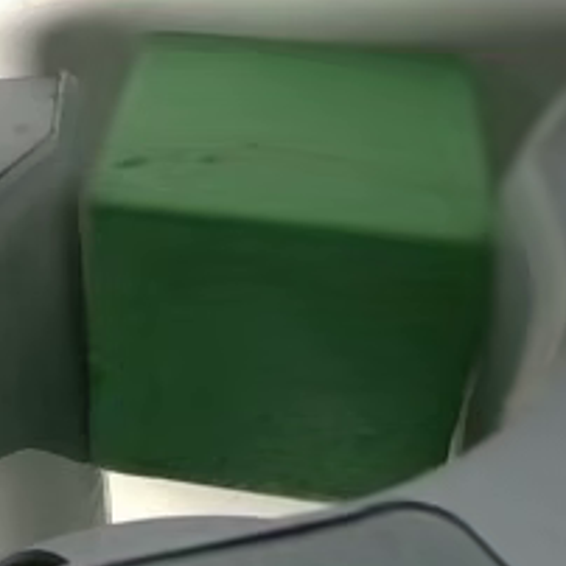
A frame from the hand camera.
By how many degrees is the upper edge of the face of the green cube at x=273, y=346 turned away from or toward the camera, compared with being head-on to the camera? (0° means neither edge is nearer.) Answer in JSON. {"direction": "toward", "degrees": 37}
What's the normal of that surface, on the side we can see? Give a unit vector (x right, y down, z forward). [-0.06, 0.55, -0.83]
